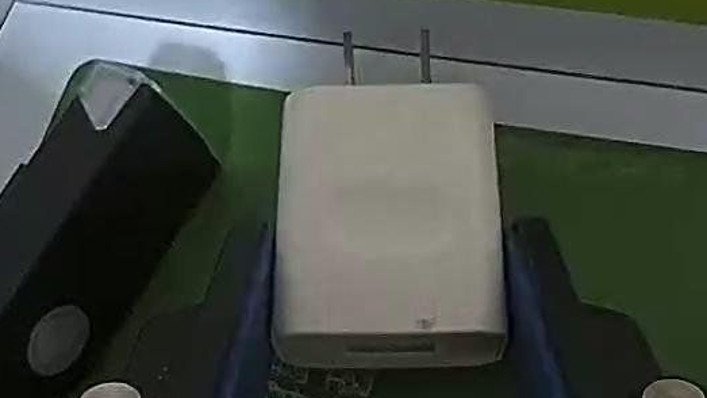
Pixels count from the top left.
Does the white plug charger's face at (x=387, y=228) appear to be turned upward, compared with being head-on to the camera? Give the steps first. Normal (right, down, forward): x=-0.12, y=-0.36, z=-0.92
Result: yep
